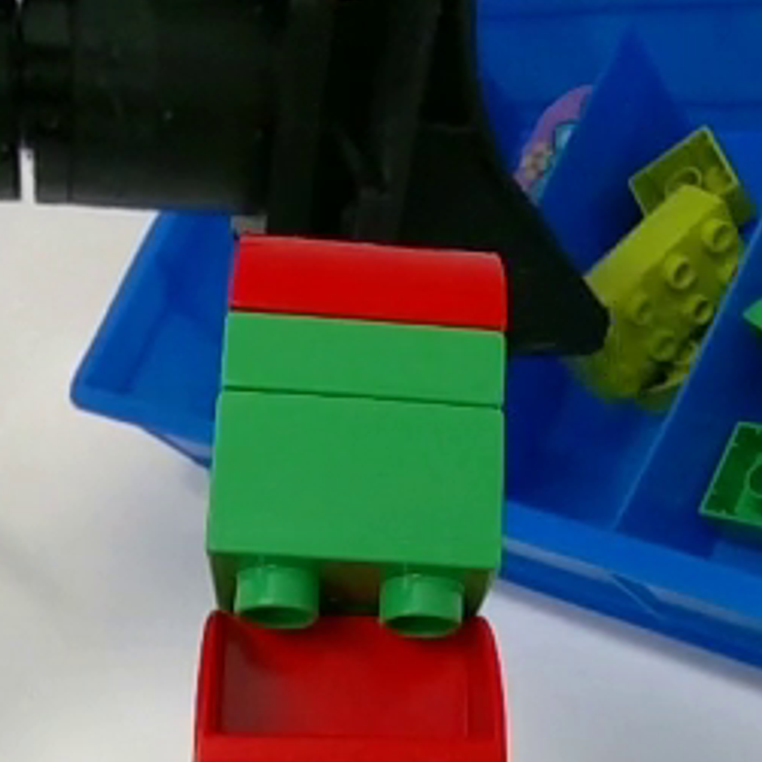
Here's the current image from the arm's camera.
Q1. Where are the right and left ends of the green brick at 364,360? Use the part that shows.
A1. 505,372 and 223,349

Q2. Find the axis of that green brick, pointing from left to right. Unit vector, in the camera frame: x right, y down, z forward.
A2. (1.00, 0.08, 0.03)

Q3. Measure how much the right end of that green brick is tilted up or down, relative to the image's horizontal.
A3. down by 5 deg

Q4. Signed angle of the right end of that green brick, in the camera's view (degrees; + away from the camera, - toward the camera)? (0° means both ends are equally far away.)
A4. 1

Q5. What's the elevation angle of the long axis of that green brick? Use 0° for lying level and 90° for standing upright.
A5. 39 deg

